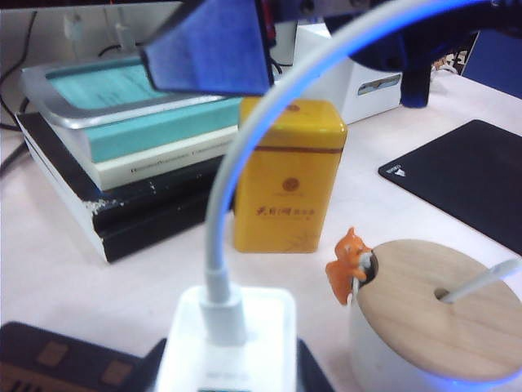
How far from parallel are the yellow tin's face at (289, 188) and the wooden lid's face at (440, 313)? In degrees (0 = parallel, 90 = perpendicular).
89°.
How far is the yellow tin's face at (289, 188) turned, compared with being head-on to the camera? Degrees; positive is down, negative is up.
37
